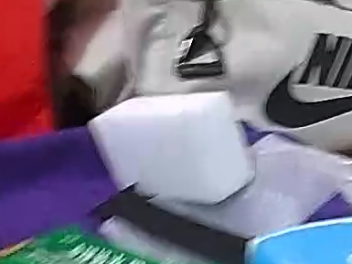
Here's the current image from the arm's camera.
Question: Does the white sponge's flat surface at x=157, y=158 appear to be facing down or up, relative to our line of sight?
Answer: Down.

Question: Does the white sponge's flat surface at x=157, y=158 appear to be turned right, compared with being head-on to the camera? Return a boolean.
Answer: False

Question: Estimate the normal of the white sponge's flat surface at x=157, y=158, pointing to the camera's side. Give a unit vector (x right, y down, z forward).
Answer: (-0.69, 0.30, -0.66)

